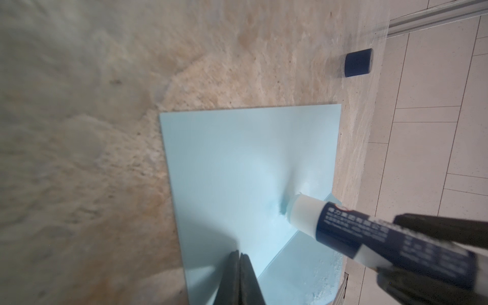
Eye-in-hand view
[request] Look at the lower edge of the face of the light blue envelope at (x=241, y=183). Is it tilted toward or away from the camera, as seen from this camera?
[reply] away
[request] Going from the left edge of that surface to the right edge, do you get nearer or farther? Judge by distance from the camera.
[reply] farther
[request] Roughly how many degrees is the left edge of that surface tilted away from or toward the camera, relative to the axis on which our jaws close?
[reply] toward by 45°
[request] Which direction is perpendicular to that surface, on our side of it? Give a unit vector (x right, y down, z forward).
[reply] (0.75, 0.11, -0.65)
